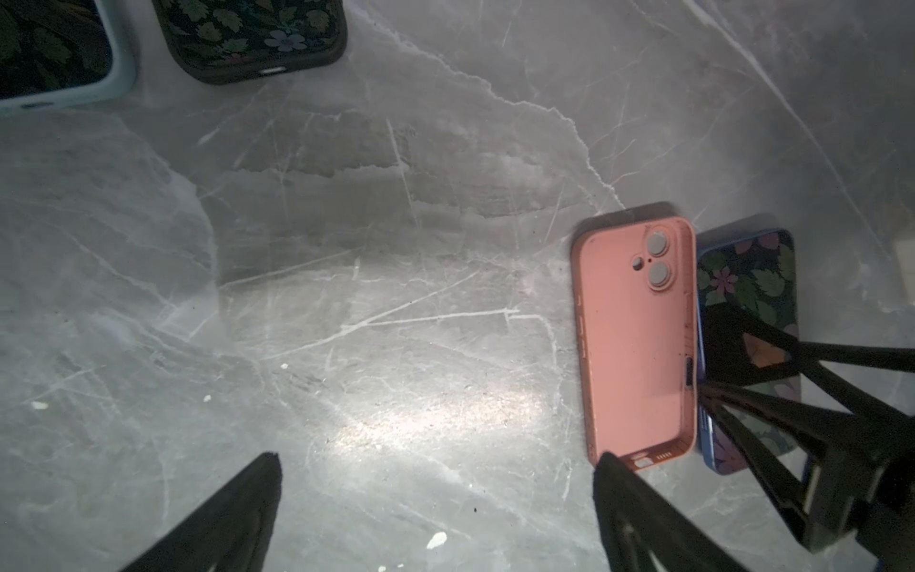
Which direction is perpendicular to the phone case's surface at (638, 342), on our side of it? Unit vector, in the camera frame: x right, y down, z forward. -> (0.23, 0.14, -0.96)
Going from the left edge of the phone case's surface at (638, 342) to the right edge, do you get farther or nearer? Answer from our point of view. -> farther
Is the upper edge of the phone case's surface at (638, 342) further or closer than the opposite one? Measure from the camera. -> closer
